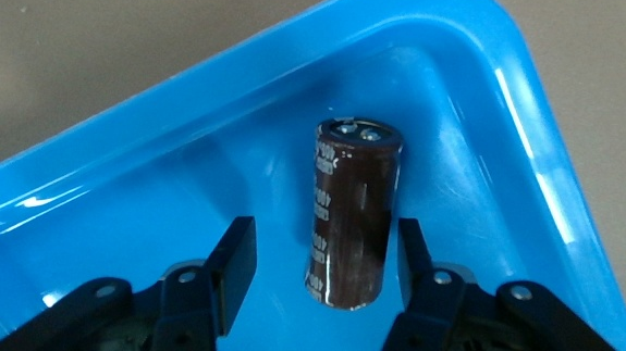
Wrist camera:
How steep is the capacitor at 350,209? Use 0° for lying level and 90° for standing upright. 1°
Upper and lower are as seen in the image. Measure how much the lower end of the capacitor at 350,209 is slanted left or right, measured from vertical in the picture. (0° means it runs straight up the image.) 5° left
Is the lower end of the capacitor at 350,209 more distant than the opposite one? yes
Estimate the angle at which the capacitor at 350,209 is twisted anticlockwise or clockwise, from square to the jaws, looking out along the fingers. 5° clockwise
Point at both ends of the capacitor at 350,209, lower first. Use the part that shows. 342,309 and 357,118
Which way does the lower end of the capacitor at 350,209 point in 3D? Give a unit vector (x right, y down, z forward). (-0.04, 0.91, 0.42)
